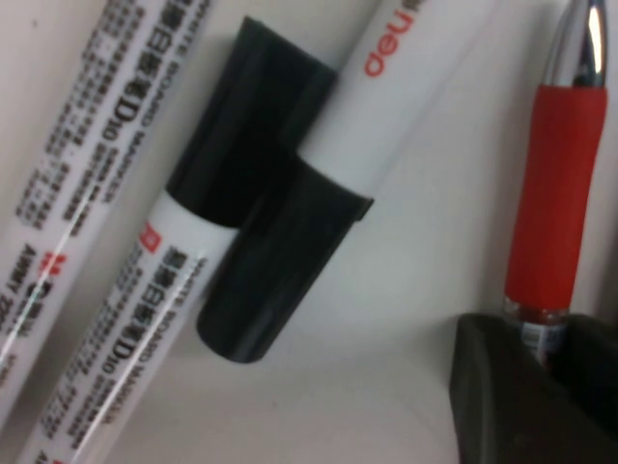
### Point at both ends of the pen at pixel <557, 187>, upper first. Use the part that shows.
<590, 0> and <526, 359>

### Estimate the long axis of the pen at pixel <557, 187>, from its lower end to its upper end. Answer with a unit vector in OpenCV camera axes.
[0.06, -0.96, -0.26]

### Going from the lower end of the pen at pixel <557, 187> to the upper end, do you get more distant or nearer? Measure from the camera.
Nearer

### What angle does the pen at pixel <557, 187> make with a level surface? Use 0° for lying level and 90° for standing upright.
2 degrees

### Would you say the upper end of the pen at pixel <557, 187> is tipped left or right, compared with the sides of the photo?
Right

